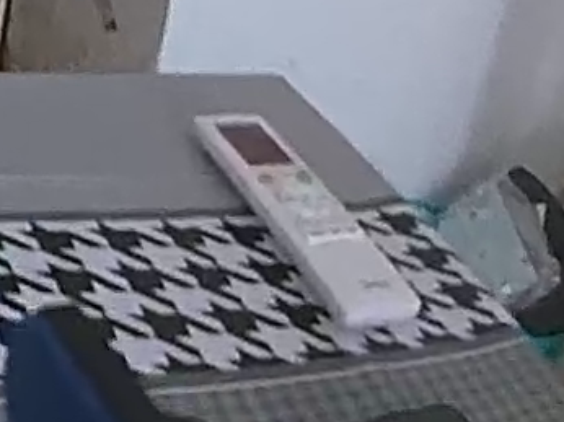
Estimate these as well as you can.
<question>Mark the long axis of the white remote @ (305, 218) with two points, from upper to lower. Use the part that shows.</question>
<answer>(206, 105) and (397, 334)</answer>
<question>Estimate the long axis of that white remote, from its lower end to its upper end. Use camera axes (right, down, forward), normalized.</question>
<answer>x=-0.48, y=-0.53, z=0.70</answer>
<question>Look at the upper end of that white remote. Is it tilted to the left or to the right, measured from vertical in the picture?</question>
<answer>To the left</answer>
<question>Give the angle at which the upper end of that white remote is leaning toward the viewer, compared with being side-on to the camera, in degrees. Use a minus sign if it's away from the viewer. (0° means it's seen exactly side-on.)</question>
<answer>-44</answer>
